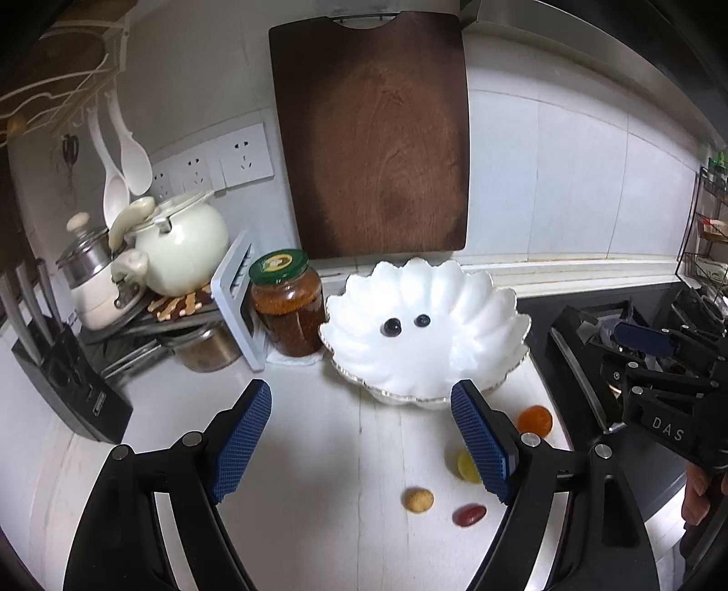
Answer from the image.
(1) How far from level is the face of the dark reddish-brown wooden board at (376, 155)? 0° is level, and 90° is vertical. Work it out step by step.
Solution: Normal (right, down, forward): (-0.01, 0.57, -0.82)
Up: (-0.11, -0.80, -0.59)
Result: 89 degrees
